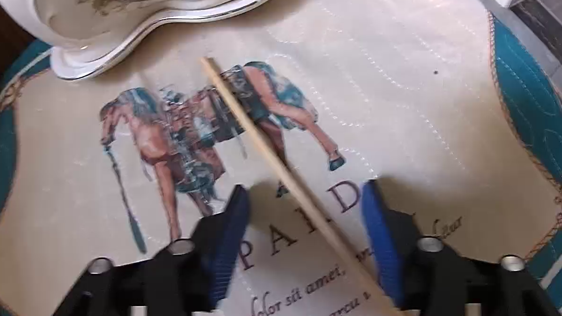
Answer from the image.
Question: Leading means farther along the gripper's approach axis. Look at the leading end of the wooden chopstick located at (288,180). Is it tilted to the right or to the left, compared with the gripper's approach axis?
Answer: To the left.

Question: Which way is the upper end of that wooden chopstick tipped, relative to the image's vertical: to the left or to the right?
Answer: To the left.

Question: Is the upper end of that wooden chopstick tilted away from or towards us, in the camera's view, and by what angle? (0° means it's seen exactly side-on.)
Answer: 18 deg away from us.

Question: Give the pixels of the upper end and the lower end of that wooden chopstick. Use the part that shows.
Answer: (202,57) and (381,297)

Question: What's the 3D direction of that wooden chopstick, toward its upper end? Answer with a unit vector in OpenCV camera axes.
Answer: x=-0.57, y=-0.76, z=0.31

